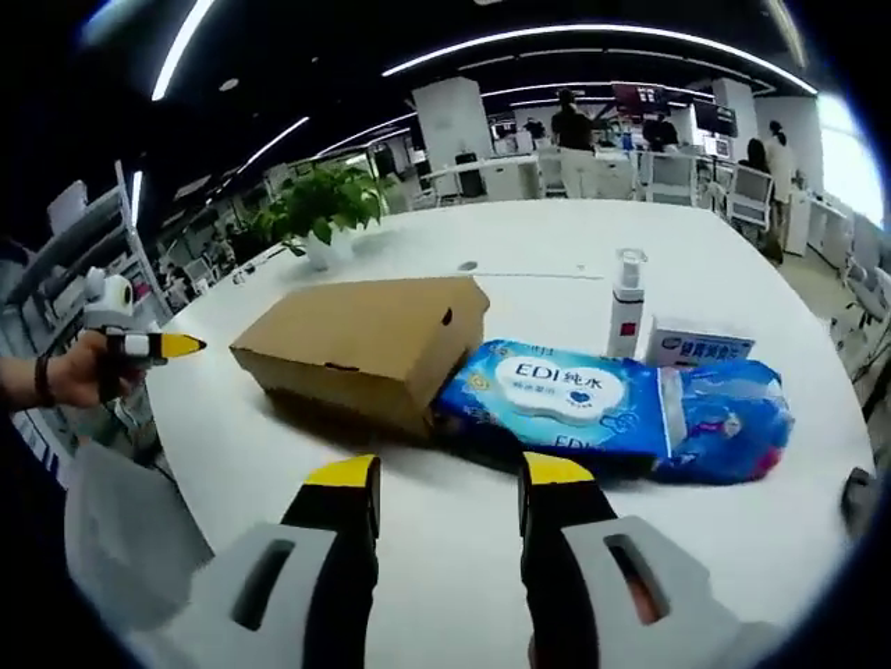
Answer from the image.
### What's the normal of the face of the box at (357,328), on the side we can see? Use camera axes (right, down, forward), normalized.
(-0.24, -0.78, -0.58)

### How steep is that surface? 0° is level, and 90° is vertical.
1 degree.

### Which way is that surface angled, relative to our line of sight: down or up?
Up.

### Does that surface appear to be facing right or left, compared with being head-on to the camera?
Left.

